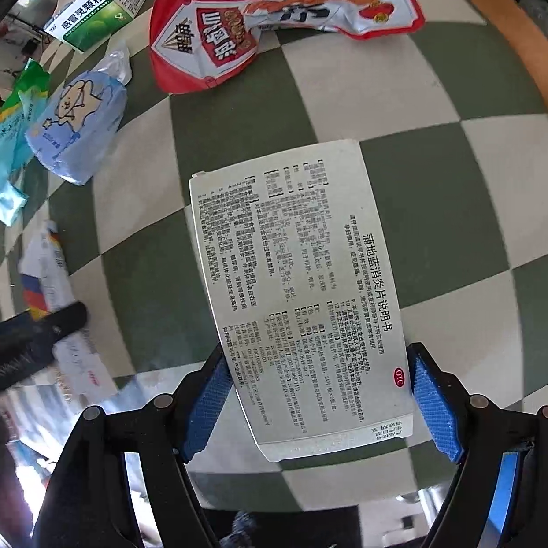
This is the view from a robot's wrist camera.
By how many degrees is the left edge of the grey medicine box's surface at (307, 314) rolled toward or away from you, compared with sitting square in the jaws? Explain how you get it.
Normal (right, down, forward): [-0.15, 0.02, -0.99]
Line between the fingertips: [0.99, 0.00, -0.16]
Result: toward by 1°
